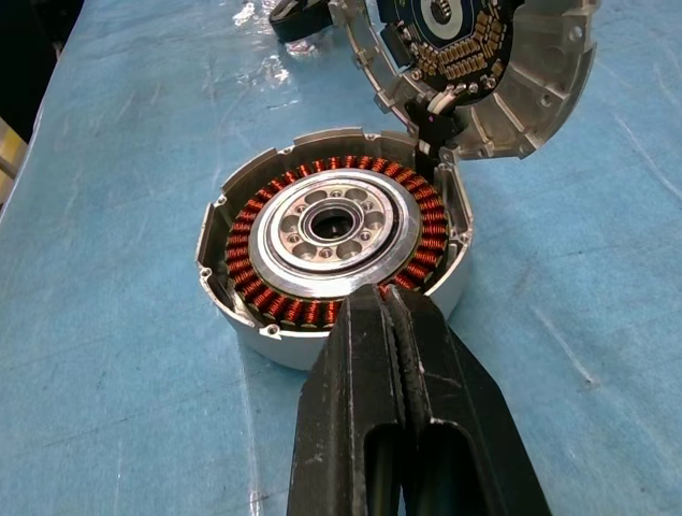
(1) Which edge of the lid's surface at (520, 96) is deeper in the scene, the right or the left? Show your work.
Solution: Normal (right, down, forward): x=-0.82, y=0.45, z=-0.36
Result: left
